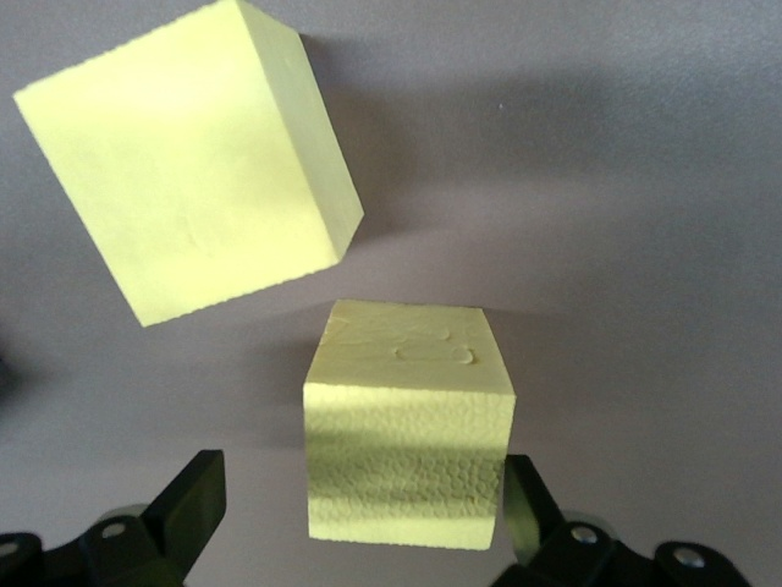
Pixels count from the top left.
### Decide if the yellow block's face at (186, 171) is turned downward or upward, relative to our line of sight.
downward

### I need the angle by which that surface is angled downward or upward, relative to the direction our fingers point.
16 degrees downward

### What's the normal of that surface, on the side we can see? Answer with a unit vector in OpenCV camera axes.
(-0.05, 0.35, -0.93)

